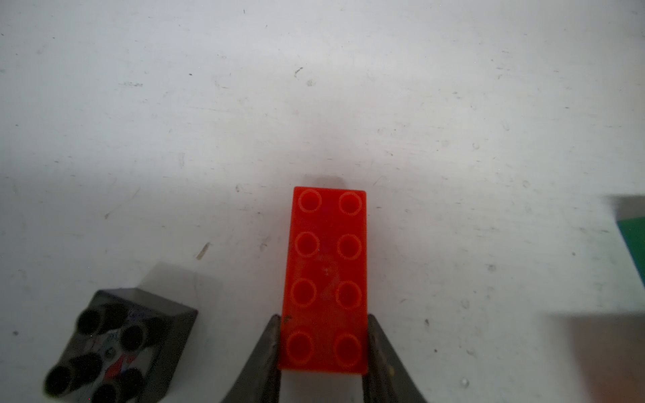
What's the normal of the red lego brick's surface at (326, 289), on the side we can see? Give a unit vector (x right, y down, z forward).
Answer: [0.03, -0.28, -0.96]
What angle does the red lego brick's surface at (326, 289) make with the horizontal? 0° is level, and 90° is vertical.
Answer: 1 deg.
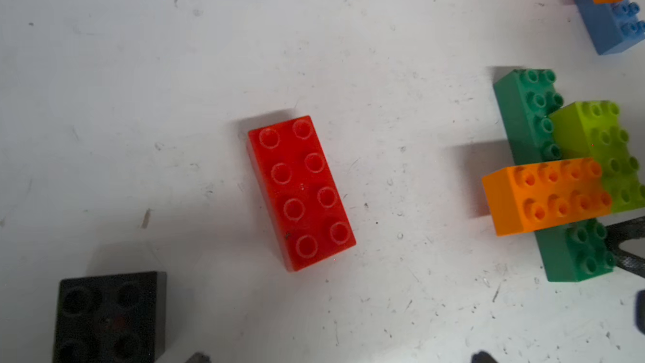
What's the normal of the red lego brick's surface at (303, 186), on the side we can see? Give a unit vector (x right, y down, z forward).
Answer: [0.22, -0.24, -0.94]
